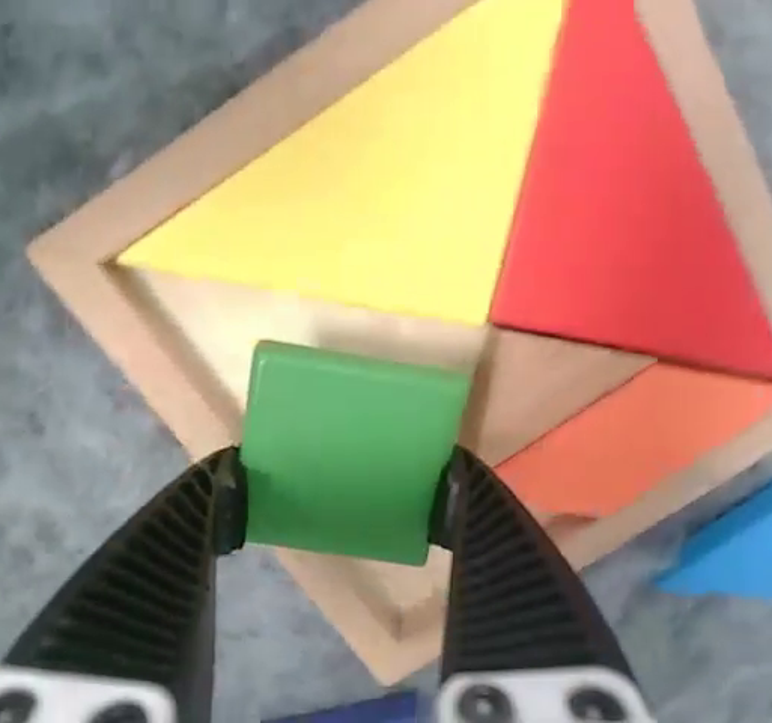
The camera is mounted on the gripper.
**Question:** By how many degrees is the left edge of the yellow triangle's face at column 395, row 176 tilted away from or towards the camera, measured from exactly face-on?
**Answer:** 9° towards the camera

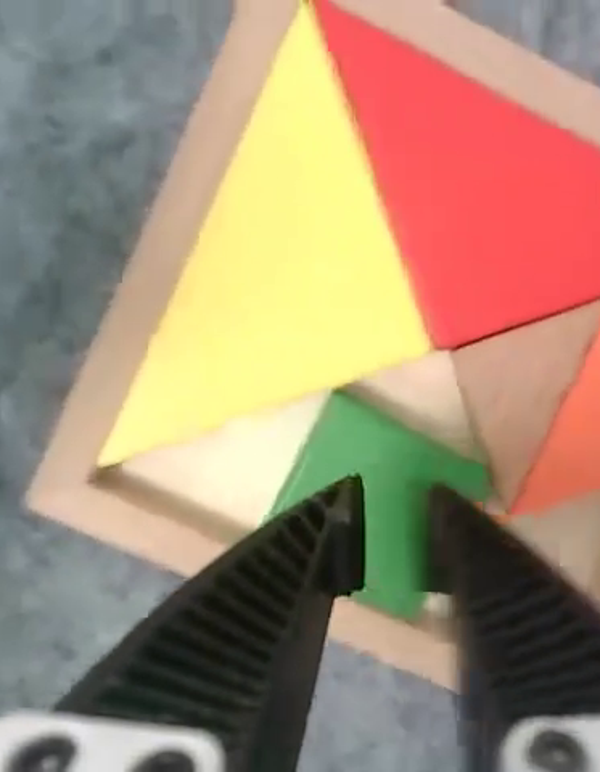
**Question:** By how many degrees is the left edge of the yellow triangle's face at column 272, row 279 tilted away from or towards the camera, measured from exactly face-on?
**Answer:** 9° away from the camera

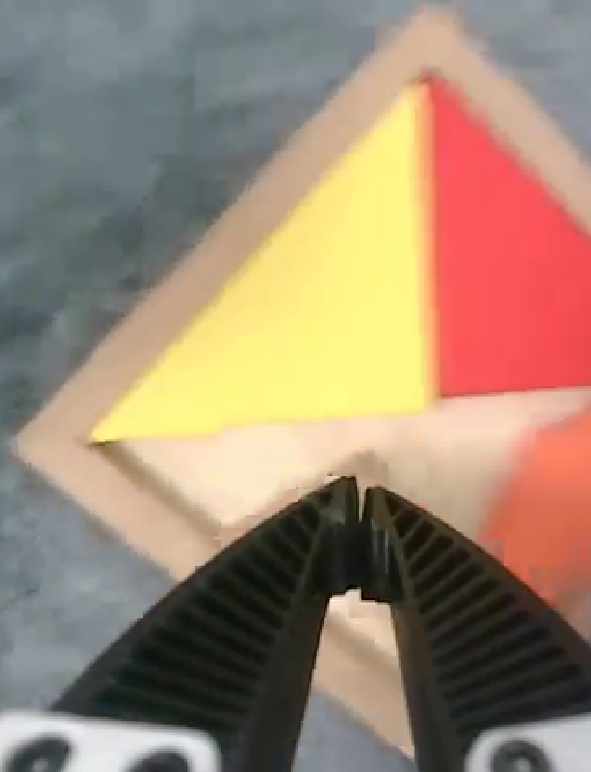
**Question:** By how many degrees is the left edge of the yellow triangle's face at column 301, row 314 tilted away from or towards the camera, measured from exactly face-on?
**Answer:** 0°

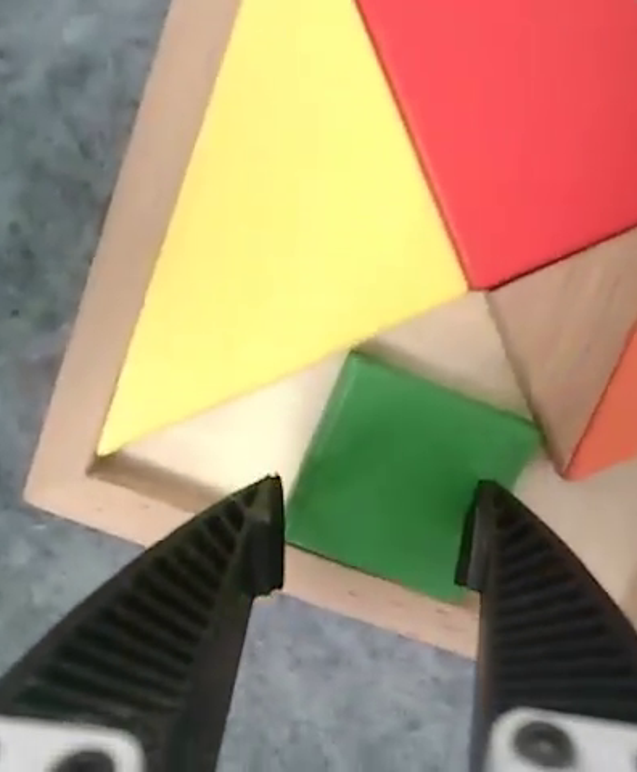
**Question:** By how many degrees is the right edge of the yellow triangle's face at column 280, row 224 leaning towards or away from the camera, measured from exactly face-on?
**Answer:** 6° towards the camera

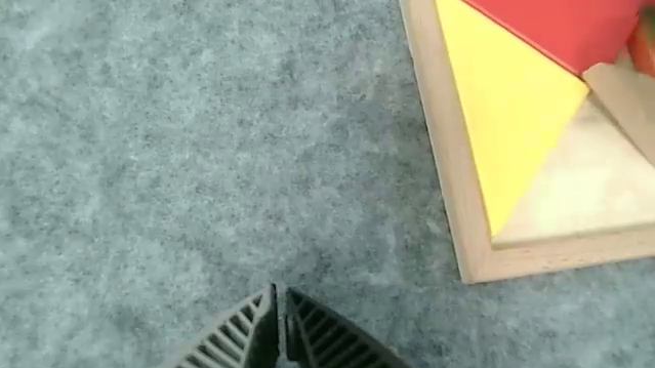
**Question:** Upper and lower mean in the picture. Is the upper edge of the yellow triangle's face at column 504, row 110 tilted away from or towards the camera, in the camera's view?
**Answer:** away from the camera

